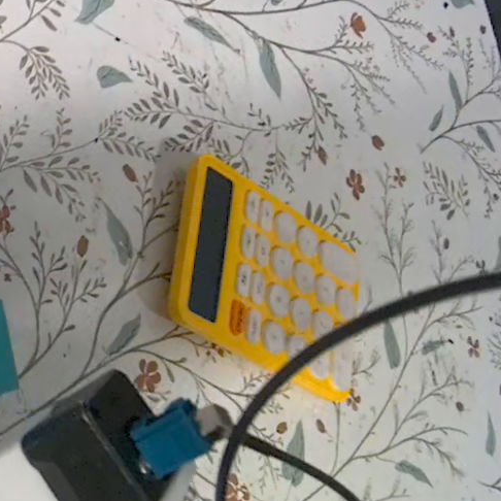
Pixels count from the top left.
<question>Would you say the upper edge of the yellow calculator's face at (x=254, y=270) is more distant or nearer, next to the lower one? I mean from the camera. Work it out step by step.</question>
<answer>Normal (right, down, forward): (0.81, -0.16, -0.56)
Result: more distant</answer>
